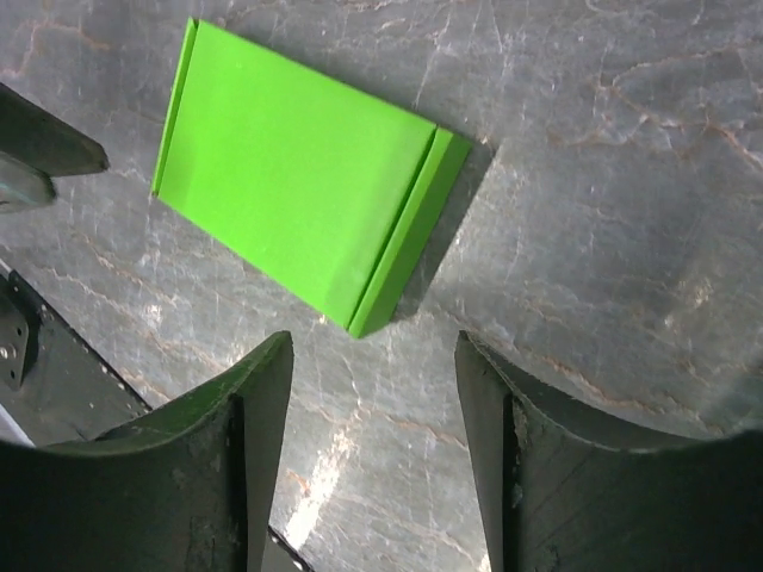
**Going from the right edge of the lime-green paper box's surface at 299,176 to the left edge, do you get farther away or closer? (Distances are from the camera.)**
farther away

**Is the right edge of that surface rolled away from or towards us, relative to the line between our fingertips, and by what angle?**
towards by 29 degrees

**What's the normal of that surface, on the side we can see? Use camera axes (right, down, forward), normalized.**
(-0.47, 0.14, -0.87)

